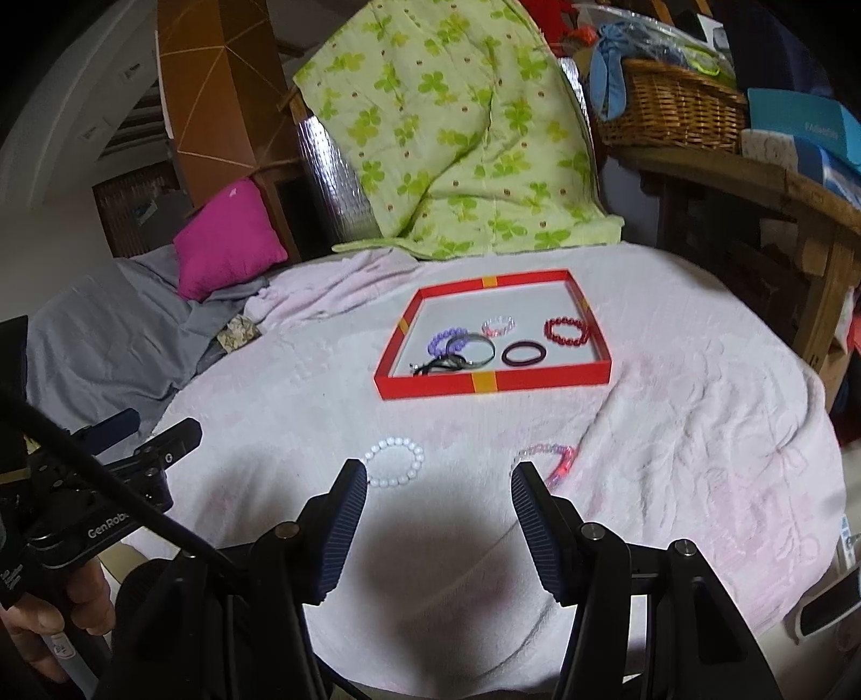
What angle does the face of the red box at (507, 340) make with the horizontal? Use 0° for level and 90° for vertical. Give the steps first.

Normal (right, down, forward): [-0.23, -0.82, -0.52]
Up: [-0.25, -0.81, -0.53]
Result: 1°

